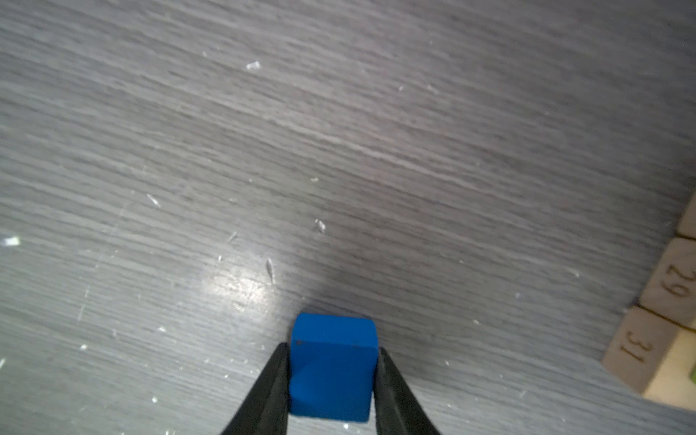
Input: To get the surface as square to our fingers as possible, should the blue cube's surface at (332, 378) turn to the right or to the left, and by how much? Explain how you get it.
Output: Normal (right, down, forward): [0.03, 0.19, -0.98]
Fingers: [-0.05, -0.45, 0.89]
Result: Turn it 2 degrees right
